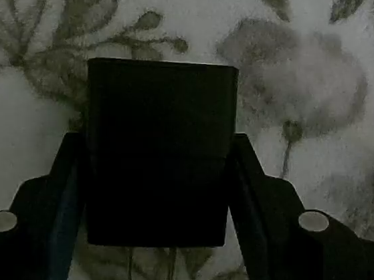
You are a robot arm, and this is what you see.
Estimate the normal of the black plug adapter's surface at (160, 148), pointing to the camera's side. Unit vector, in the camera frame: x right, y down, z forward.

(0.14, 0.19, -0.97)

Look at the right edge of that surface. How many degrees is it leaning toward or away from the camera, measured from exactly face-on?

Away from the camera by 4 degrees

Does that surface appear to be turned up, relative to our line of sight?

Nope

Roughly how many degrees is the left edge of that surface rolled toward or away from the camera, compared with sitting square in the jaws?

Toward the camera by 2 degrees

